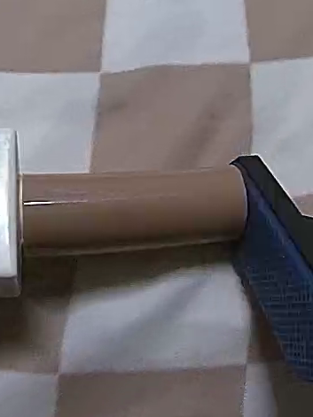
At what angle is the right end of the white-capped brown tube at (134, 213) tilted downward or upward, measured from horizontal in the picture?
Up by 4 deg.
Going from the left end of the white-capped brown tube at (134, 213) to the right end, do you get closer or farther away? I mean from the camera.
Farther away.
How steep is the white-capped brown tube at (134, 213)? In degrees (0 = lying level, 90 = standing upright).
10 deg.
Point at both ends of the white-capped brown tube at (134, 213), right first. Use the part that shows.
(246, 203) and (22, 218)
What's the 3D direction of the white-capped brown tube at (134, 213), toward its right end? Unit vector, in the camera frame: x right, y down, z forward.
(0.97, -0.06, 0.23)
